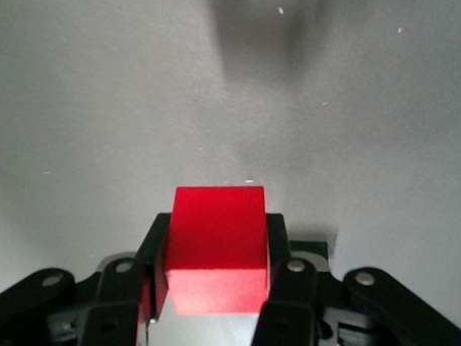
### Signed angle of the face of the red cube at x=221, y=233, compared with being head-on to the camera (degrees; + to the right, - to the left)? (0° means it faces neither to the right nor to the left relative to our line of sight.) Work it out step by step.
Normal (right, down, forward): [-0.04, -0.65, -0.76]
Result: -4

